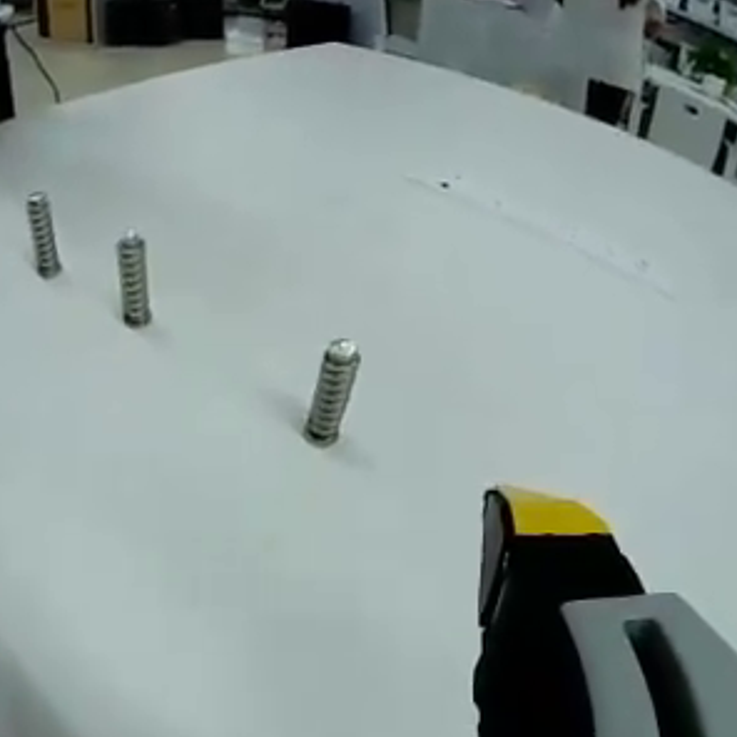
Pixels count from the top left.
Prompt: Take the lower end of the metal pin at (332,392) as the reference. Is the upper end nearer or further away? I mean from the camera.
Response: nearer

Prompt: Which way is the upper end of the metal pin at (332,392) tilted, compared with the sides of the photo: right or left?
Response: right

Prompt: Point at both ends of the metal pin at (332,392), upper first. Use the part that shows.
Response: (346,339) and (317,444)

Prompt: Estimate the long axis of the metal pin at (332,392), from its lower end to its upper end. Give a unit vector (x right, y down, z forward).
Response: [0.22, -0.72, -0.66]

